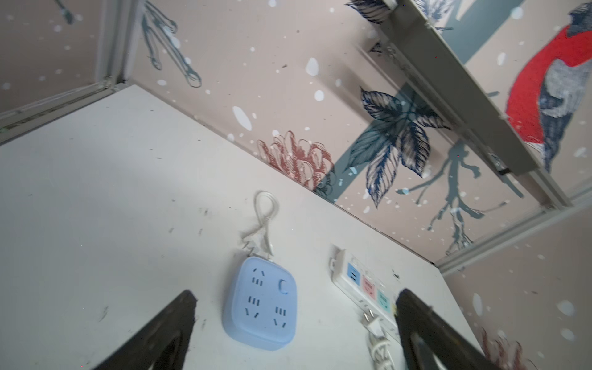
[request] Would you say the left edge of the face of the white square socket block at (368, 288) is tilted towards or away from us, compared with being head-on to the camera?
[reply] towards
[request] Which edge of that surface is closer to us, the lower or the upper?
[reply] the lower edge
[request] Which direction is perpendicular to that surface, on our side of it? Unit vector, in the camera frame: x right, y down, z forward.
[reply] x=0.57, y=-0.63, z=-0.52
